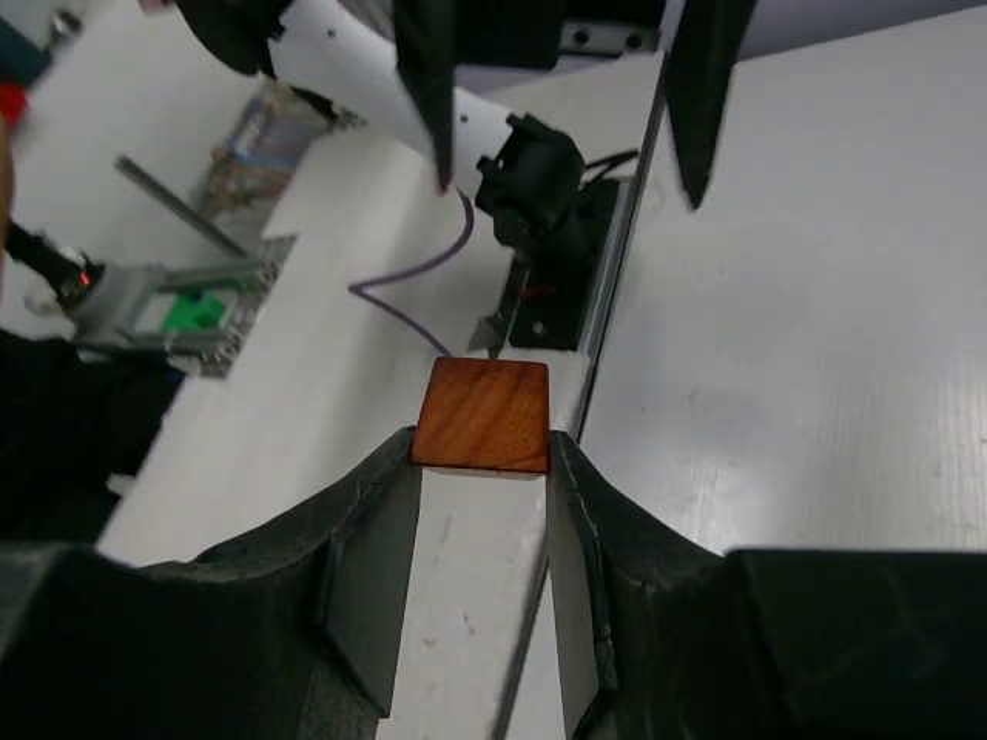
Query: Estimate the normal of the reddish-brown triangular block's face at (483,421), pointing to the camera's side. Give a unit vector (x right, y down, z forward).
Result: x=0.00, y=-0.82, z=-0.57
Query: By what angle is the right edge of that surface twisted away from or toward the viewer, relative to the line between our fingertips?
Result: away from the viewer by 1°
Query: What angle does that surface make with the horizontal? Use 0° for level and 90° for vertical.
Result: 36°
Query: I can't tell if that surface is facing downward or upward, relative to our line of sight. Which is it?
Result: upward
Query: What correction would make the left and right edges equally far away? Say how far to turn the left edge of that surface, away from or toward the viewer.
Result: turn it toward the viewer by 1°
